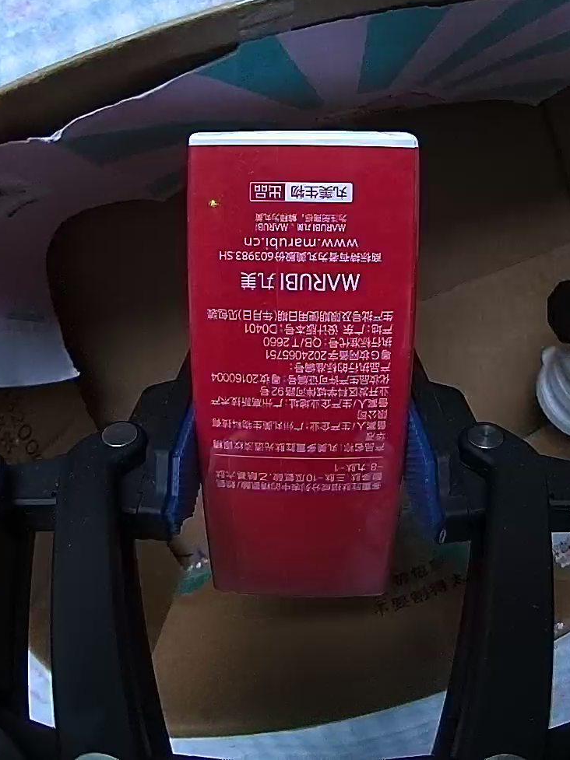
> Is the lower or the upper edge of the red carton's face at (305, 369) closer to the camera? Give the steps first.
Normal (right, down, forward): x=-0.03, y=0.37, z=-0.93
Result: Upper.
